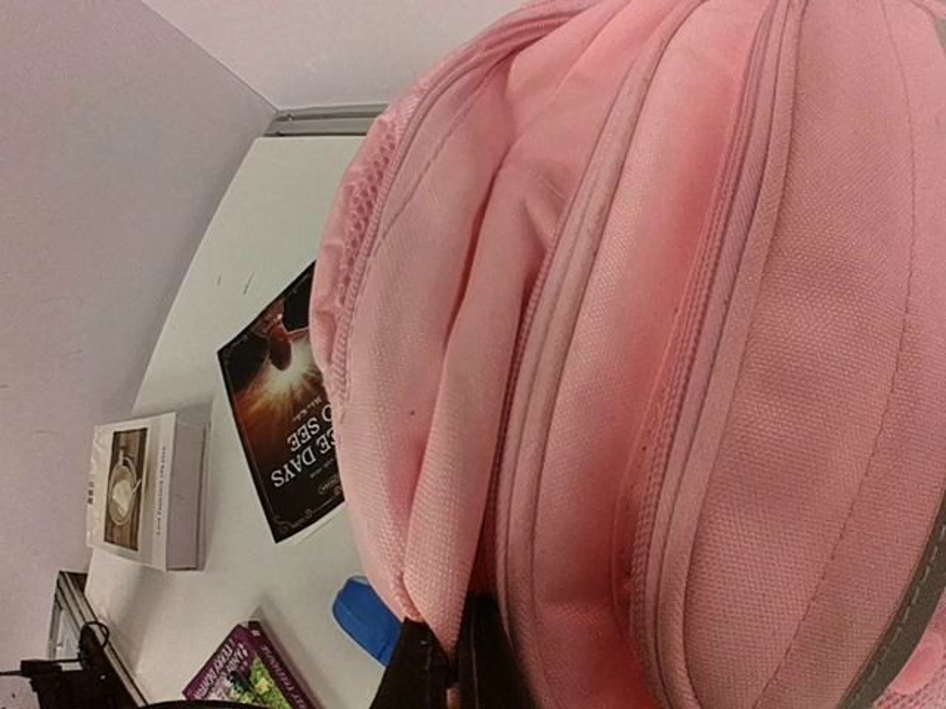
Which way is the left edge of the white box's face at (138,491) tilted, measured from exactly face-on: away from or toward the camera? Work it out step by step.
Normal (right, down, forward): (-0.44, -0.29, -0.85)
Result: Away.

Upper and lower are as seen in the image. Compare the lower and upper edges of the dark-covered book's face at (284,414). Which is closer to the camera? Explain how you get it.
Normal (right, down, forward): (-0.35, -0.34, -0.87)
Result: Lower.

